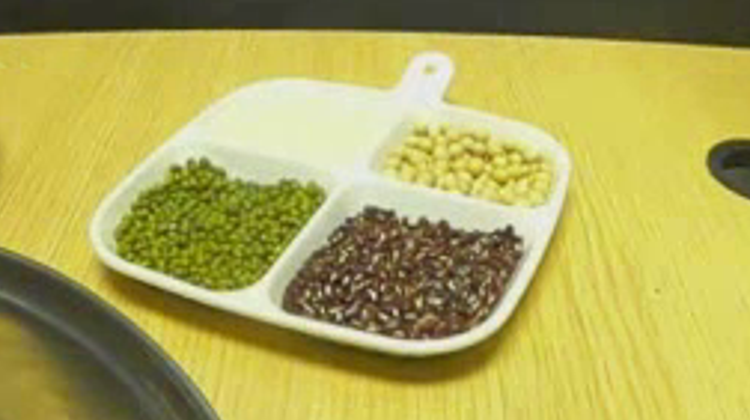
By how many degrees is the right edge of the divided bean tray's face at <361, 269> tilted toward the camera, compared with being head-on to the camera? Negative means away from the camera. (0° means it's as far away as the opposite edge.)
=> 2
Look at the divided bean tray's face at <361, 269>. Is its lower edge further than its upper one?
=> No
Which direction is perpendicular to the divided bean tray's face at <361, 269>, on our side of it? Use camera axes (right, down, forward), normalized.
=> [-0.01, -0.80, -0.61]
